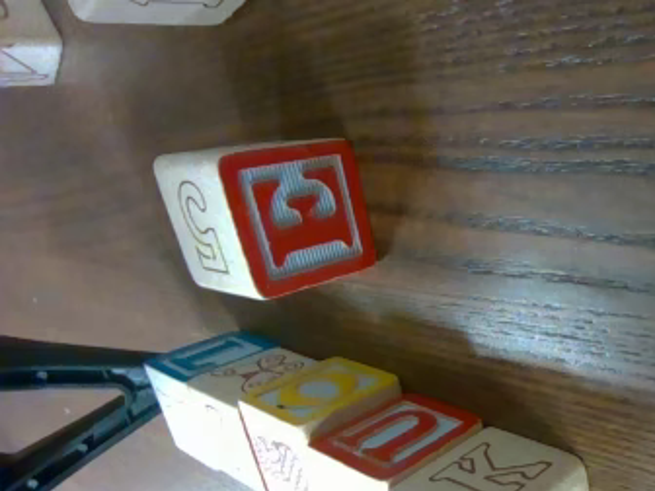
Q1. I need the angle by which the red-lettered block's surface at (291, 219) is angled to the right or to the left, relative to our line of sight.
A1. 28 degrees right

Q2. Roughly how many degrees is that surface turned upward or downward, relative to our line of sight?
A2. 1 degree down

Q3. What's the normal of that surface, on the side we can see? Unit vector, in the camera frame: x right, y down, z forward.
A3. (0.50, 0.04, -0.86)

